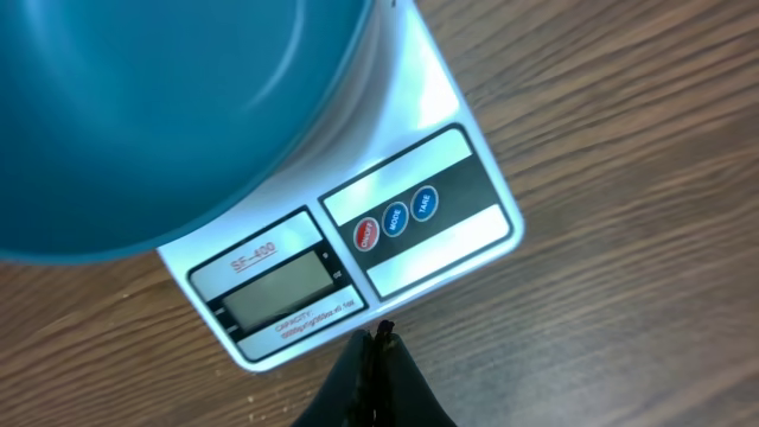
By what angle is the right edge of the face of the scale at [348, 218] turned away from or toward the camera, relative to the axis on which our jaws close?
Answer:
2° toward
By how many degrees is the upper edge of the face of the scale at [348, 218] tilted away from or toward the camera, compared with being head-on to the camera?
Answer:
14° toward
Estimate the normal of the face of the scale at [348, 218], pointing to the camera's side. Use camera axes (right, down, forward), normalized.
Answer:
x=-0.04, y=0.23, z=-0.97
